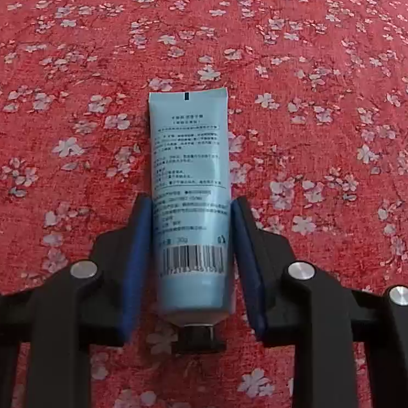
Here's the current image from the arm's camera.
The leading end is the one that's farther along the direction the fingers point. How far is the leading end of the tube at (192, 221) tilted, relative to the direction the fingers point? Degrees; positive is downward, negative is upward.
-36
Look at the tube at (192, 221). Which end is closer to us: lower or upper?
The lower end
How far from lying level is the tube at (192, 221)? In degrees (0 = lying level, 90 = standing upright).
0 deg
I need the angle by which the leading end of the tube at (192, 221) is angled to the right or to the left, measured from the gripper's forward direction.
1 deg to the left
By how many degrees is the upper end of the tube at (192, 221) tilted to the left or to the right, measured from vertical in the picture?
1 deg to the left
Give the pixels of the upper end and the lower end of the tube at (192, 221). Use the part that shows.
(189, 89) and (196, 352)
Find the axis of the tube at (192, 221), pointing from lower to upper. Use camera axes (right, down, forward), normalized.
[-0.04, -0.90, 0.44]
